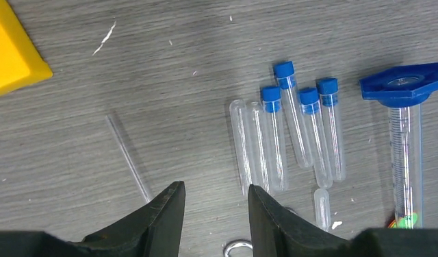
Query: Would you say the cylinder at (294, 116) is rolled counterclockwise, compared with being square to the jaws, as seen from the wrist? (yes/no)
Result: Yes
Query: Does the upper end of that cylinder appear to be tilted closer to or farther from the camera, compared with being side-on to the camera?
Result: Closer to the camera
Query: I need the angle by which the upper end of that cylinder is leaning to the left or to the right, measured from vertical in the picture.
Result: To the left by 12°
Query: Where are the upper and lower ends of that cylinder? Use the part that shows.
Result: (282, 63) and (305, 168)
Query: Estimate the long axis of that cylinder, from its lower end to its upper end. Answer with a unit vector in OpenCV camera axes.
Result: [-0.32, -0.89, -0.32]
